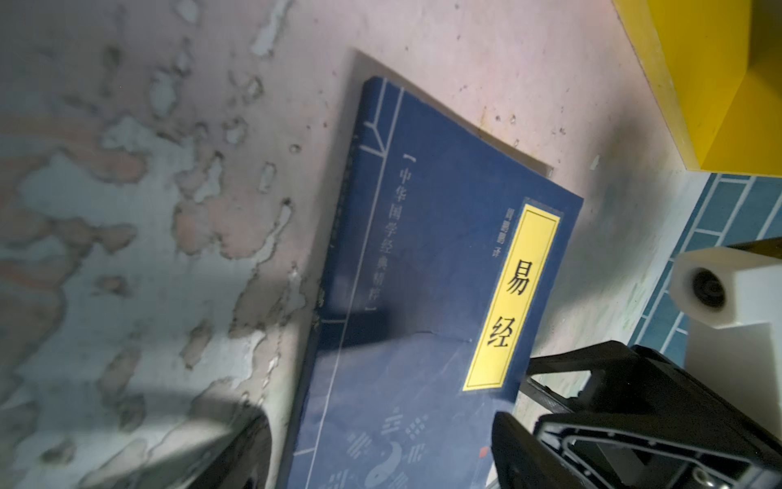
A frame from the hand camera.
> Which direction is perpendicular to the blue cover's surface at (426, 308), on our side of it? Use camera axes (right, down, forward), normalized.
x=0.50, y=0.23, z=-0.84
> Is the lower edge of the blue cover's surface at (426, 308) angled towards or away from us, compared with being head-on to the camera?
away
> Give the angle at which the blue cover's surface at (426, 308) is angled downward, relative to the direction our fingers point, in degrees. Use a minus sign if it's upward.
-7
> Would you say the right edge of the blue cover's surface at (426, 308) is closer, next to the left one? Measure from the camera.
nope
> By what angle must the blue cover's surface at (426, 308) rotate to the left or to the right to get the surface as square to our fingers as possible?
turn it left by 27°
